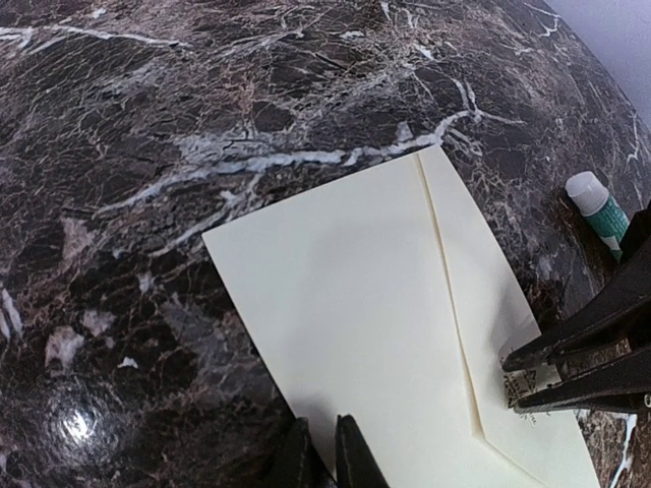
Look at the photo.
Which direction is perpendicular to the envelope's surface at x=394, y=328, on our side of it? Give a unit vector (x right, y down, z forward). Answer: (0.28, -0.34, -0.90)
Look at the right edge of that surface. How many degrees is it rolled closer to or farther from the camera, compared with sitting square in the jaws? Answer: 16° farther
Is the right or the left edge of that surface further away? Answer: right
